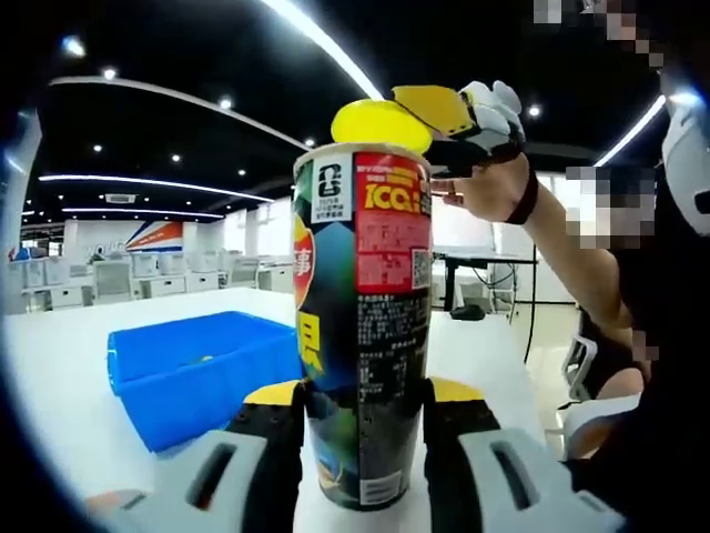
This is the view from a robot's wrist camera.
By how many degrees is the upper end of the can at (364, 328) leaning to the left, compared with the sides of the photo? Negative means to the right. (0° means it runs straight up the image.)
0
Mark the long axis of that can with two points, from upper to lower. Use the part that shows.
(365, 143) and (362, 509)
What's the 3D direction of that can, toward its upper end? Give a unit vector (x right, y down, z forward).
(0.01, -1.00, 0.01)
